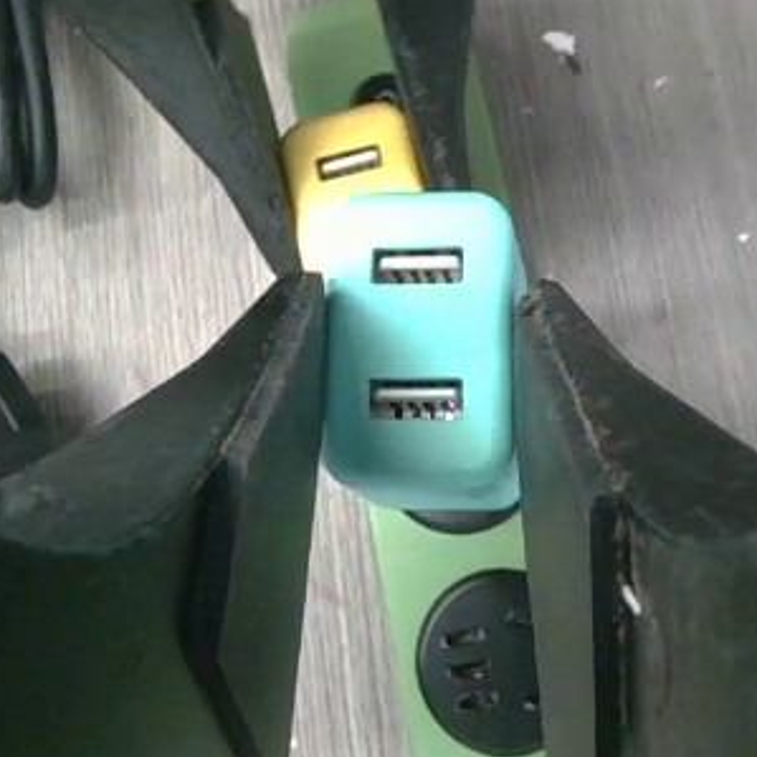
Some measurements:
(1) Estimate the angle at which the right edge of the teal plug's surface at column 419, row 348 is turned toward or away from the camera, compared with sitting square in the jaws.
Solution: 5 degrees toward.
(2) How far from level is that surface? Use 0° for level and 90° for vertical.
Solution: 3 degrees.
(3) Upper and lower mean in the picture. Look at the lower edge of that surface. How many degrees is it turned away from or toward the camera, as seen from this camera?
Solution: 6 degrees toward.
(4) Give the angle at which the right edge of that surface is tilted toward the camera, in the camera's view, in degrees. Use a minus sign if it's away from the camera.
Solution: 6
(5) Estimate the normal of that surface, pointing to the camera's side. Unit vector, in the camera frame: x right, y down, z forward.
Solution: (-0.14, -0.08, -0.99)
